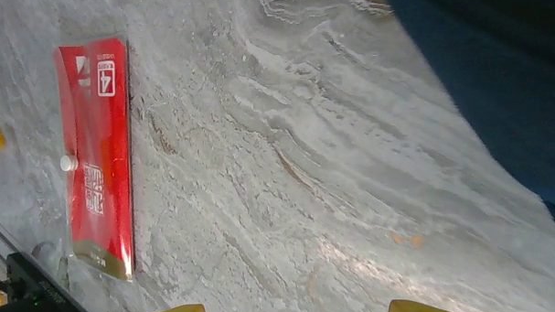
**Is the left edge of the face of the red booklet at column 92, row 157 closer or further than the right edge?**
further

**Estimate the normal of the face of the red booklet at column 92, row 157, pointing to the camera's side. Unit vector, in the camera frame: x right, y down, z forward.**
x=-0.61, y=0.04, z=-0.79

